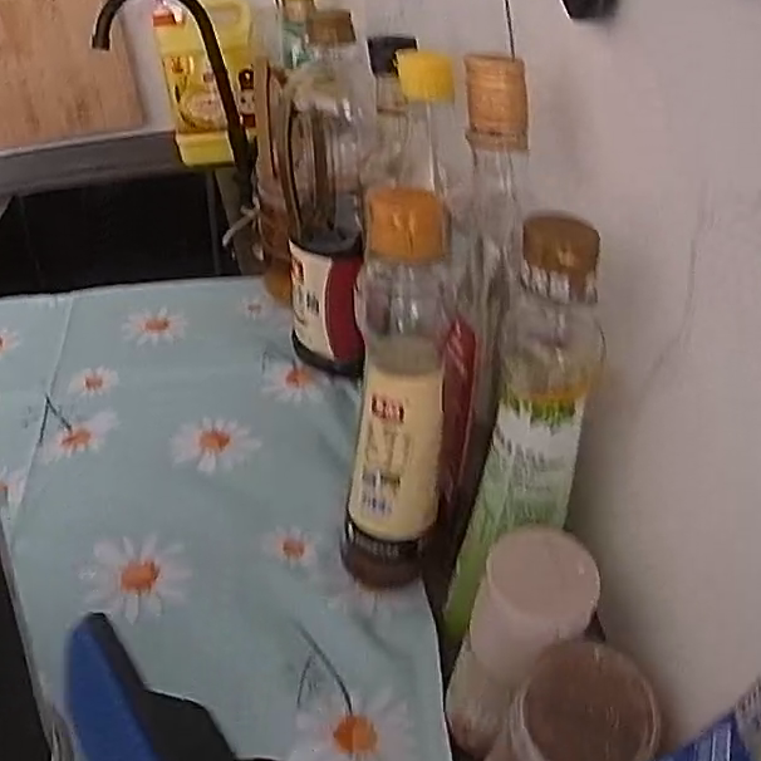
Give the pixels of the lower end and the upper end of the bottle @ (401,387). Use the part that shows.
(380,588) and (399,186)

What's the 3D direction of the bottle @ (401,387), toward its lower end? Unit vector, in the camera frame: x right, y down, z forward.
[-0.04, 0.90, 0.43]

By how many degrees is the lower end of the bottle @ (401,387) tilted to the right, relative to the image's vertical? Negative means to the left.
-3

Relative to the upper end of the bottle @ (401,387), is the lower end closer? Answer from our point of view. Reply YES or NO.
NO

